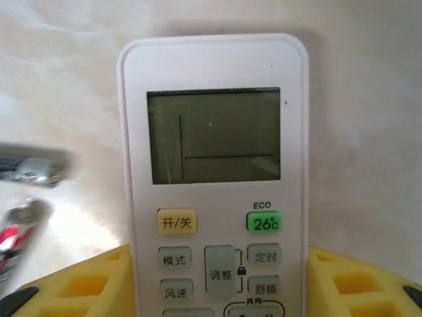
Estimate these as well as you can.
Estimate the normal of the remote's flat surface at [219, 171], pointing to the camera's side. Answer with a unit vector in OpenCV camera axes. x=-0.01, y=0.09, z=-1.00
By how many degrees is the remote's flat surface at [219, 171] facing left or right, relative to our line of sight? 1° right.
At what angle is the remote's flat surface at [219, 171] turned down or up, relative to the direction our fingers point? 20° up.
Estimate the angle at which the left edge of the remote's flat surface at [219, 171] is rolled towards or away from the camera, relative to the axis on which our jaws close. 1° away from the camera.
